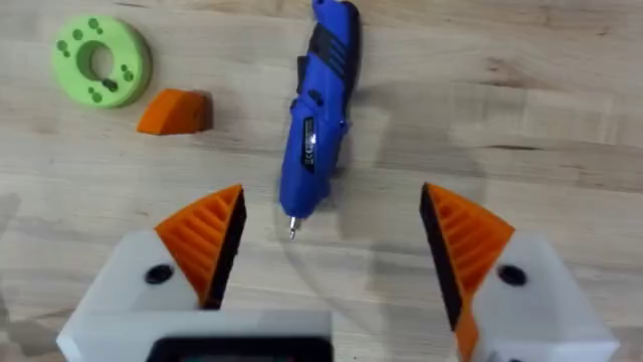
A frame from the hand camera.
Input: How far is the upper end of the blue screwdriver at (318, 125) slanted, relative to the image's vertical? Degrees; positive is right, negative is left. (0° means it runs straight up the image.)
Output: 13
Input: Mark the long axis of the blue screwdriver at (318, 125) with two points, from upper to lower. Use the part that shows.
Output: (346, 1) and (291, 238)
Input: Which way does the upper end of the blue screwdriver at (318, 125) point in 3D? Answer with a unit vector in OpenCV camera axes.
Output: [0.23, -0.97, -0.11]
